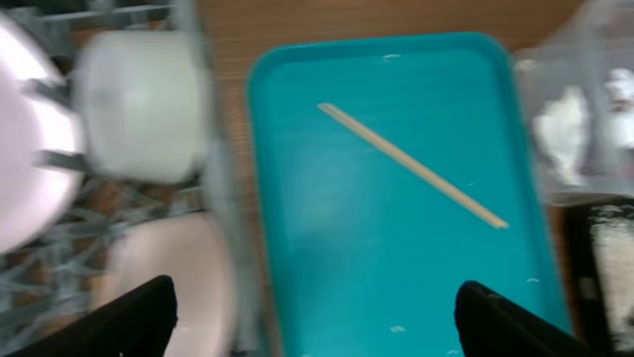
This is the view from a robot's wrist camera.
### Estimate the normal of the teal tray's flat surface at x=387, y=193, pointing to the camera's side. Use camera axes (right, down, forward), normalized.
[0.13, -0.11, -0.98]

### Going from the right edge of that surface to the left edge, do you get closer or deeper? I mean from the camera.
Closer

